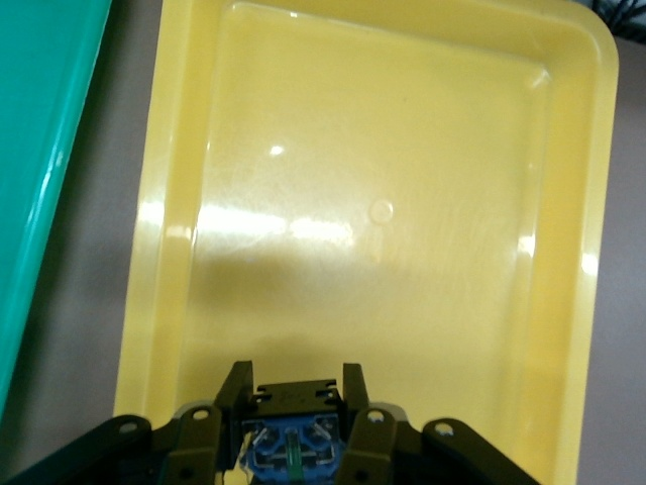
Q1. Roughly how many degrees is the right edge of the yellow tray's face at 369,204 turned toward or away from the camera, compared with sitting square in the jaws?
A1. 10 deg away

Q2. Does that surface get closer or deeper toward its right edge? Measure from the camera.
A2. deeper

